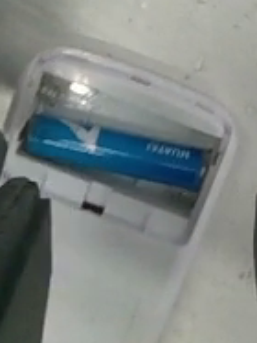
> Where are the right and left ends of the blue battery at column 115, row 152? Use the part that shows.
column 205, row 173 and column 25, row 131
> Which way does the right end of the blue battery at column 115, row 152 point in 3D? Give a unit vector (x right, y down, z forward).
[0.97, 0.23, -0.06]
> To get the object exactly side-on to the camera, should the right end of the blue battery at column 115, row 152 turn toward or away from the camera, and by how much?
Turn it away from the camera by 5 deg
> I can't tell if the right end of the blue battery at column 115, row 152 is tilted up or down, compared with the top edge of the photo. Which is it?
Down
